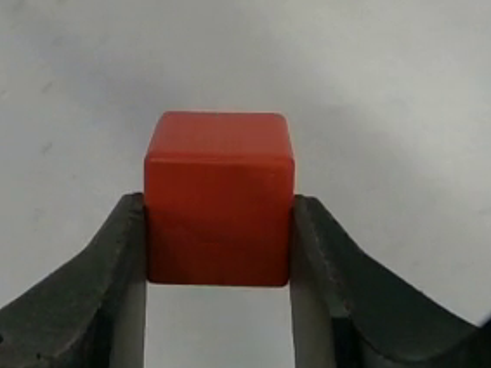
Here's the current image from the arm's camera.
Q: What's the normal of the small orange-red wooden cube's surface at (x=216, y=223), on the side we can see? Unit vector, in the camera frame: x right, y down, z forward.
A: (-0.01, 0.36, -0.93)
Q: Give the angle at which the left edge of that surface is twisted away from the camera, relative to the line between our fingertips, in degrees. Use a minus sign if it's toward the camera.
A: 1
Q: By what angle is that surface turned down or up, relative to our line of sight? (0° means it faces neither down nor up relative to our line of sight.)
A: 24 degrees down
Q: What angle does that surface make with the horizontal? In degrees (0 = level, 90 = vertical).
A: 13 degrees
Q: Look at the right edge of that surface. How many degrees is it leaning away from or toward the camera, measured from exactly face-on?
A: 3 degrees toward the camera
